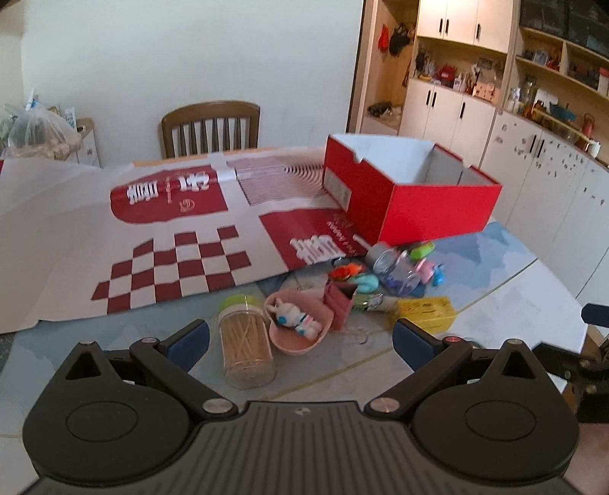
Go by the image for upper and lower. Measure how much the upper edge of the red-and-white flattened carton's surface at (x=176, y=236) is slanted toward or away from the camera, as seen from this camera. Away from the camera by 53 degrees.
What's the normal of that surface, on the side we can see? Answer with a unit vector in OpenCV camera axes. [0.10, -0.77, -0.64]
